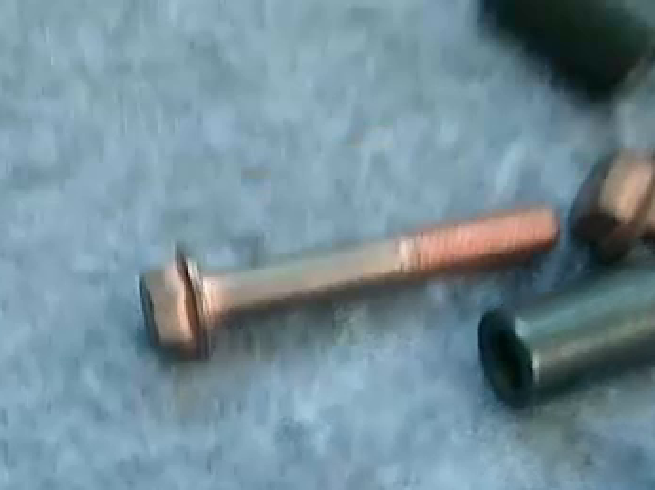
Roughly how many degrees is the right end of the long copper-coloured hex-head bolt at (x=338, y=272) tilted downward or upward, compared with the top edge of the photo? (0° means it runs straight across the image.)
12° up
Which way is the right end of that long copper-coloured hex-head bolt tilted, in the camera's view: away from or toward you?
away
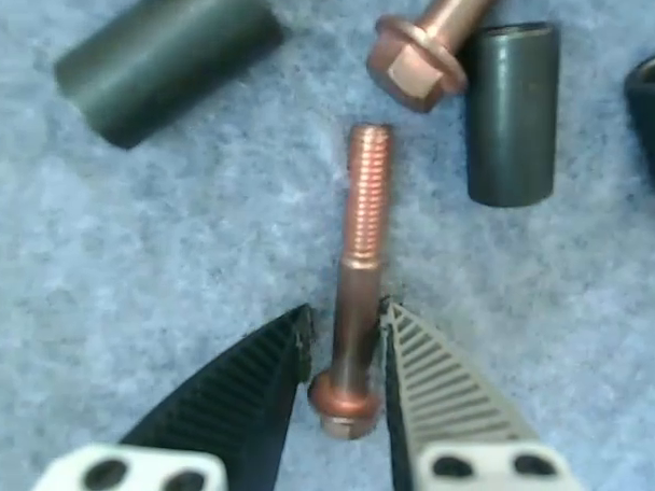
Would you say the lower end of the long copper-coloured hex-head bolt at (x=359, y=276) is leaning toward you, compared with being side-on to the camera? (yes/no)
no
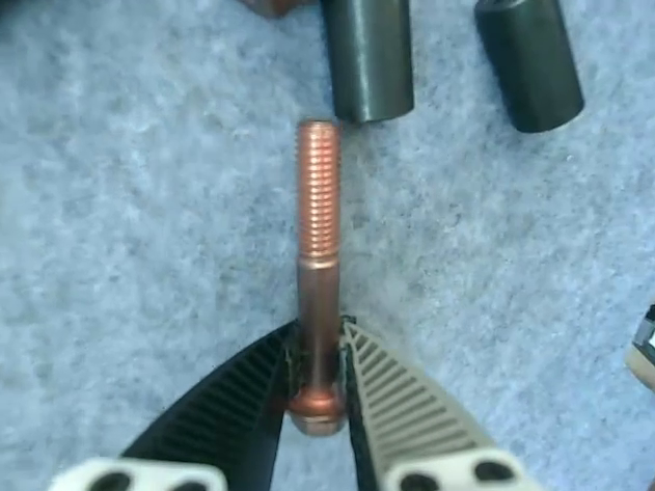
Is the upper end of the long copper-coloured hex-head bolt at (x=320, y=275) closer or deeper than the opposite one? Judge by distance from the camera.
closer
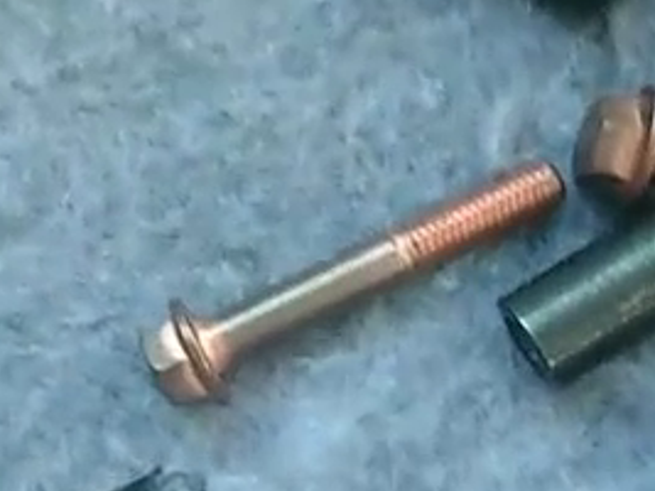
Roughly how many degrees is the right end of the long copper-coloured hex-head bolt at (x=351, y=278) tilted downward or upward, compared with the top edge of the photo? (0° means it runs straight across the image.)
25° up
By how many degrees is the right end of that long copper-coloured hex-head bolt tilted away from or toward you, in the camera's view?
7° away
